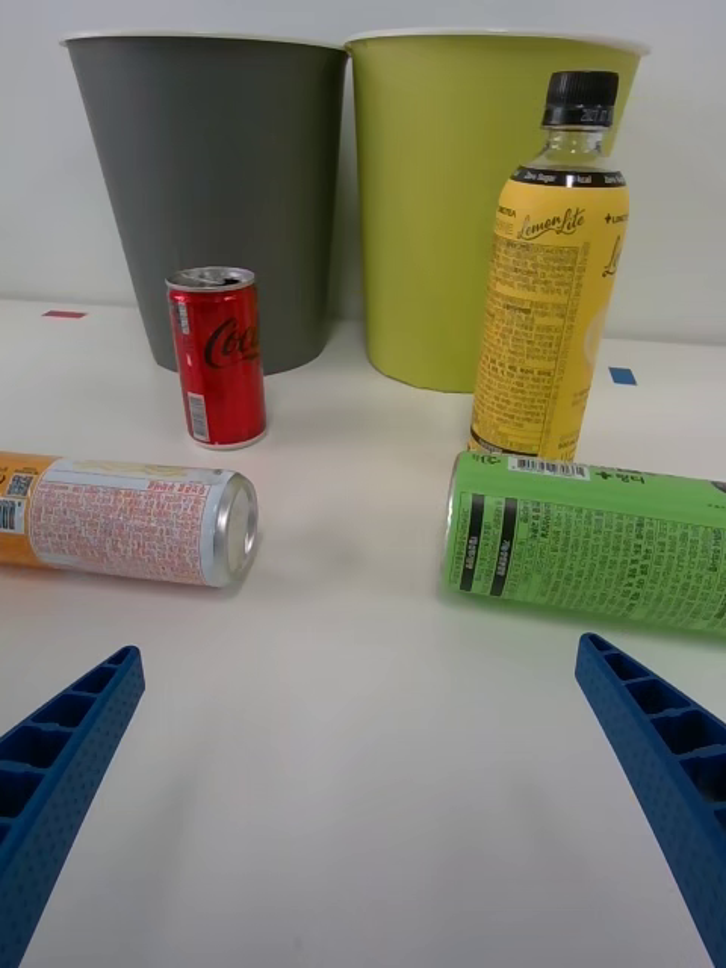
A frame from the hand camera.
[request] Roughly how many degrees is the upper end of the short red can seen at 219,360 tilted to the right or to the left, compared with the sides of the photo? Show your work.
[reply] Ends: upper 206,267; lower 230,448
Result: 8 deg to the left
